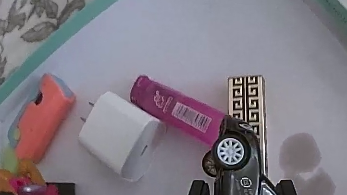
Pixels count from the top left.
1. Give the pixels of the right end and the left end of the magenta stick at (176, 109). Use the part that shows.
(220, 132) and (133, 85)
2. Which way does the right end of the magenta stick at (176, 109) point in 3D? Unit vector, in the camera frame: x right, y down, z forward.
(0.68, 0.34, -0.65)
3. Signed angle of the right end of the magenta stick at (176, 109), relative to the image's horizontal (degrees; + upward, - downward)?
-28
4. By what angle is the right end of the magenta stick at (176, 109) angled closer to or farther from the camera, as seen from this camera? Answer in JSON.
{"direction": "closer", "degrees": 40}
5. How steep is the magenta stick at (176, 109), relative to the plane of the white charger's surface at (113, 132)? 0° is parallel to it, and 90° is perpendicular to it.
11 degrees.
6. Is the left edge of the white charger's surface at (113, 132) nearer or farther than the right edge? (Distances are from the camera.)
Farther.
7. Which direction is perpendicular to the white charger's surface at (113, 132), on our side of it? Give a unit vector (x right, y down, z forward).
(-0.37, -0.34, -0.86)
